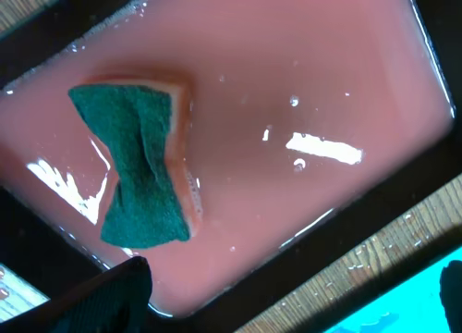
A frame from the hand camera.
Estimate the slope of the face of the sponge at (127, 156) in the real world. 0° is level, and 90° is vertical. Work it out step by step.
Normal (right, down, forward): x=-0.13, y=0.31, z=-0.94
Up: x=0.03, y=0.31, z=-0.95
Result: 9 degrees
